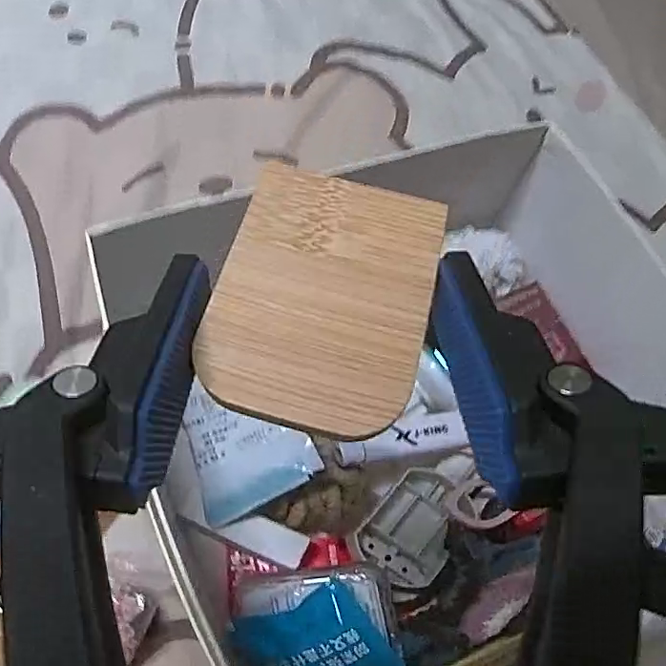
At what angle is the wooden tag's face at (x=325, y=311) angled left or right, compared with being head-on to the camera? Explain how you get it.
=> Normal (right, down, forward): x=0.05, y=-0.31, z=-0.95
Result: 2° right
